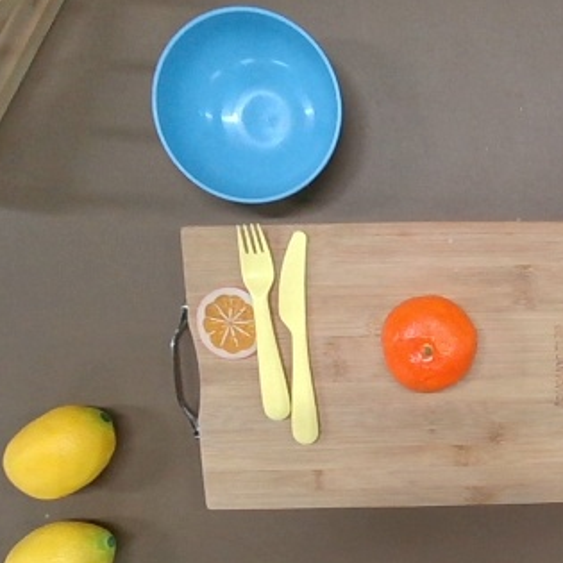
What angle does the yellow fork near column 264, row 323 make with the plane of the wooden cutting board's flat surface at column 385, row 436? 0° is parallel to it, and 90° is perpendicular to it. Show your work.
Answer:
Ends: upper column 251, row 224; lower column 277, row 419
Axis, lower to upper (right, down, forward): x=-0.11, y=-0.99, z=-0.02
Other normal: x=-0.25, y=0.05, z=-0.97
Result: 0°
